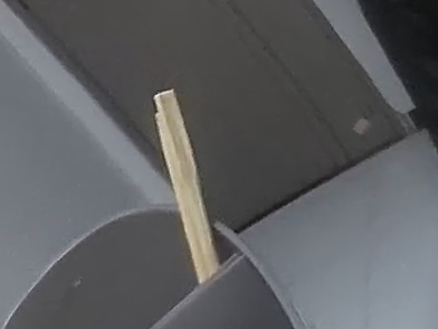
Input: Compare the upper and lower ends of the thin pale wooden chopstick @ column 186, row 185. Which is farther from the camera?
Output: lower
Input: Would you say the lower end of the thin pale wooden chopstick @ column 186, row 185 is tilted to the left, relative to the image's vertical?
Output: no
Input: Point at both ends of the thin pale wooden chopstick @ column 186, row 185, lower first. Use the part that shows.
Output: column 210, row 280 and column 162, row 92
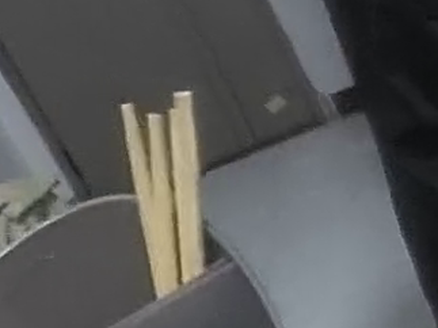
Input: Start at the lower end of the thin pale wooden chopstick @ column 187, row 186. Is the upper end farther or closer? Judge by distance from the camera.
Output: closer
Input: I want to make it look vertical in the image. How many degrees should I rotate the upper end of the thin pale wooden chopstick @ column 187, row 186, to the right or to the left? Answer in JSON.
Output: {"turn": "right", "degrees": 3}
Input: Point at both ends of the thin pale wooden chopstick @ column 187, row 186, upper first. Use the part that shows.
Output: column 180, row 91 and column 192, row 282
